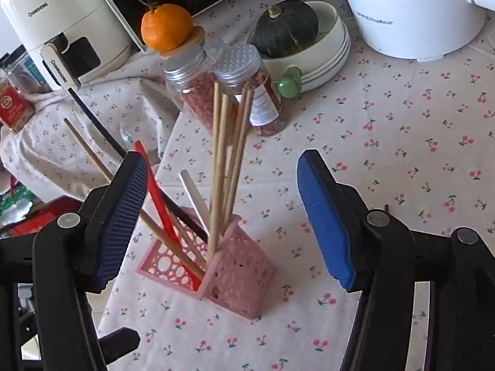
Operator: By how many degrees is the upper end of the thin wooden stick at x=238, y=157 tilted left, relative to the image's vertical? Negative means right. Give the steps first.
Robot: Ends: upper x=249, y=88; lower x=225, y=225
Result: -10
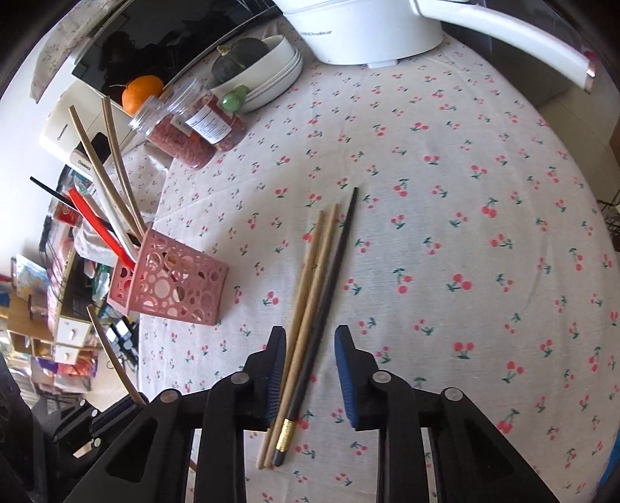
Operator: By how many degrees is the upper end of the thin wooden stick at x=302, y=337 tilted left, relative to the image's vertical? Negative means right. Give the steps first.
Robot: Ends: upper x=337, y=204; lower x=267, y=467
Result: -15
